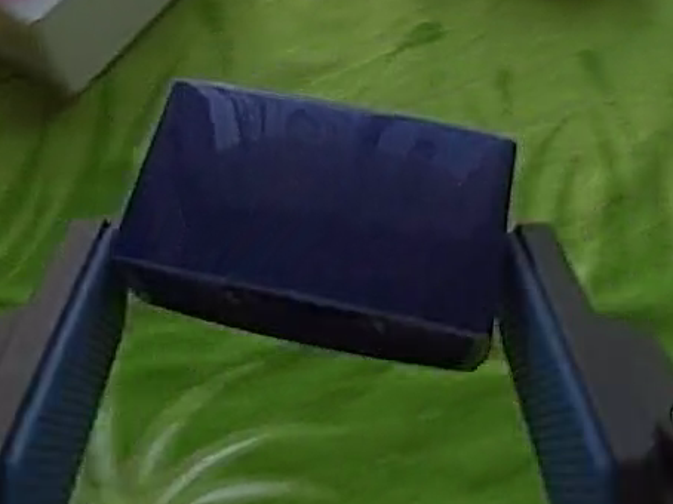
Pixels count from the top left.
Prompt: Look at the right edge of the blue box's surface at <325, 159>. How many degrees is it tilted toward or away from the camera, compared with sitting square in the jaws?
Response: 1 degree toward

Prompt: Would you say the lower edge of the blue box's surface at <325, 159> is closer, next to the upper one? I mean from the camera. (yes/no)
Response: yes

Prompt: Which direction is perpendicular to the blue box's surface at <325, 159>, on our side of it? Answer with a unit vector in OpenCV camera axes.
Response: [0.01, -0.51, -0.86]

